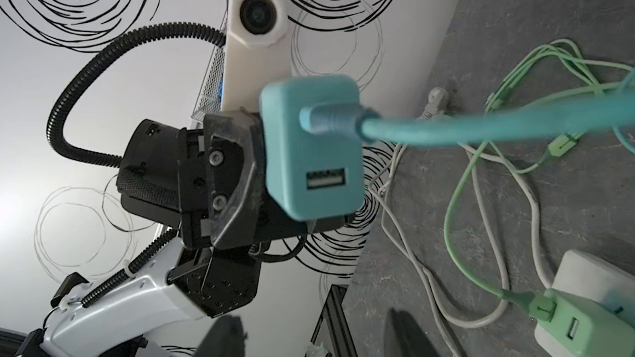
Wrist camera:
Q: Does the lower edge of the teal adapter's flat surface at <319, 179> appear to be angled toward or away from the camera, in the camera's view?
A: away from the camera
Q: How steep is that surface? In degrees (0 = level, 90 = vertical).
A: 88°
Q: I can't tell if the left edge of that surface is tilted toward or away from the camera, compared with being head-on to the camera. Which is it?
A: toward the camera
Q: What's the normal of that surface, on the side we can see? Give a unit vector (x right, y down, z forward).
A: x=0.19, y=0.27, z=-0.94
